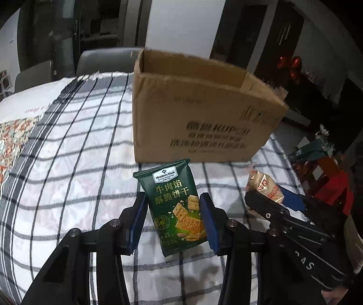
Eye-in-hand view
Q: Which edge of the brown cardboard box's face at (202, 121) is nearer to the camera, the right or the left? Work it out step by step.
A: Normal (right, down, forward): [0.15, 0.79, -0.60]
Result: The left edge
